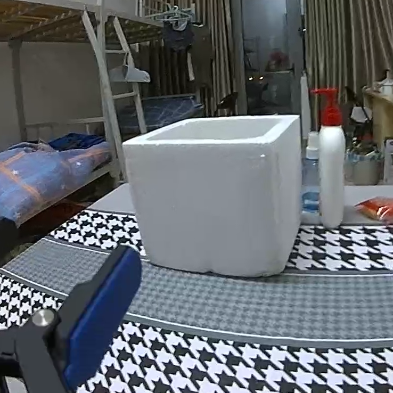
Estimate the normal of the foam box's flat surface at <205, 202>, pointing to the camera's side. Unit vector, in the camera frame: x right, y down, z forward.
x=-0.42, y=0.40, z=-0.82
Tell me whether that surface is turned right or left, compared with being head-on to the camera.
Left
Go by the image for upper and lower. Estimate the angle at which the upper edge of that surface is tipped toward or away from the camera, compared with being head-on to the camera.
27 deg toward
